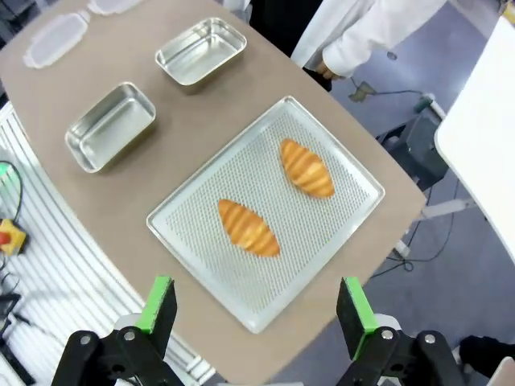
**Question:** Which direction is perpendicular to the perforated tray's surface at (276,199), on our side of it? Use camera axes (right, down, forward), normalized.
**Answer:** x=0.11, y=-0.20, z=-0.97

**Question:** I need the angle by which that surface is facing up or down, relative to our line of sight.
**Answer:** 10° up

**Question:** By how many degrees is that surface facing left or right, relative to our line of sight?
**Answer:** 10° right

